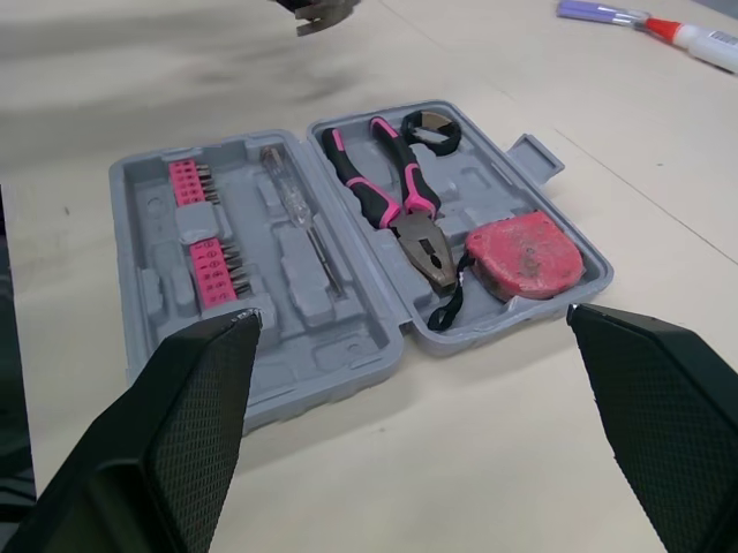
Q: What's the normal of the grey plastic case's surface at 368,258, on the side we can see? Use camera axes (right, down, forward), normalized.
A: [0.01, -0.67, -0.74]
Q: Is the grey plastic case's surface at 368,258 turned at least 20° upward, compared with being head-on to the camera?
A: yes
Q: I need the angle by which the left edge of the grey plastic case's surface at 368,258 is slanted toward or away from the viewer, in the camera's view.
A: 1° toward
